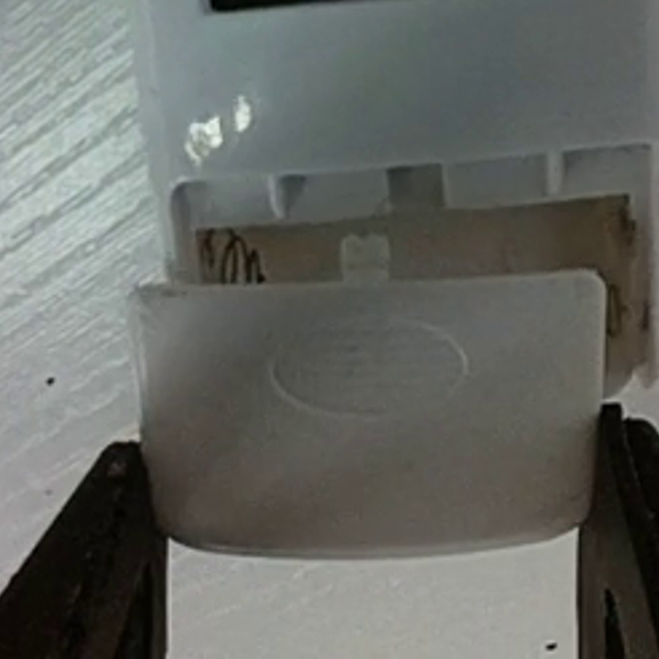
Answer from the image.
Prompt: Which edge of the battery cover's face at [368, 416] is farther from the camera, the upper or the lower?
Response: lower

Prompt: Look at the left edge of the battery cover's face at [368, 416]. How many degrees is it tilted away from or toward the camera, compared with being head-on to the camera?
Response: 0 deg

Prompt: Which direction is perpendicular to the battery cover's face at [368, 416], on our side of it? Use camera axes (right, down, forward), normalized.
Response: (-0.03, 0.36, -0.93)

